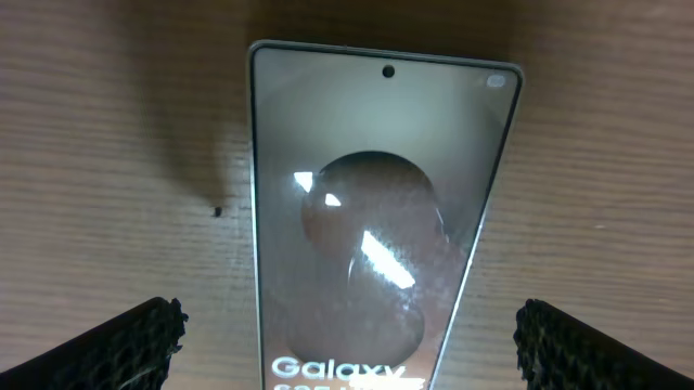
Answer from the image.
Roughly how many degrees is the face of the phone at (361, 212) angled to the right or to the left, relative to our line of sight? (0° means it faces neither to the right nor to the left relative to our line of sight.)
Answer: 5° right
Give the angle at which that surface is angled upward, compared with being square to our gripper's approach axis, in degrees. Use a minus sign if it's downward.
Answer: -1
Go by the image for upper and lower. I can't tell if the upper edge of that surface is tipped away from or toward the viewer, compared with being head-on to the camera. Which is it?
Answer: toward
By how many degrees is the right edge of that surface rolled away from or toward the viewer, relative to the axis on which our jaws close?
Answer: 3° away
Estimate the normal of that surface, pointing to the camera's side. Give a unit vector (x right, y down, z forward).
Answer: (0.04, 0.45, -0.89)
